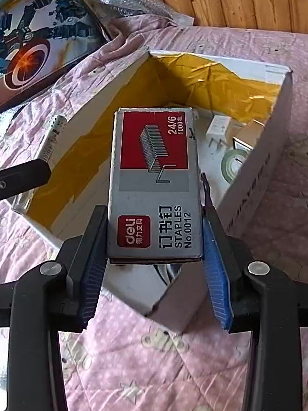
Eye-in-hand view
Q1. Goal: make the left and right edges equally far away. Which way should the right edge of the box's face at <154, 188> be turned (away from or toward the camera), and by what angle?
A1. 0°

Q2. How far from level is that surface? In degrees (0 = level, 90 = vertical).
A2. 25°

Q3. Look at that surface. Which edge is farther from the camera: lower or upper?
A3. upper

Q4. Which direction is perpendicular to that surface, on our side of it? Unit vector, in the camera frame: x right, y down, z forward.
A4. (-0.01, -0.26, -0.96)

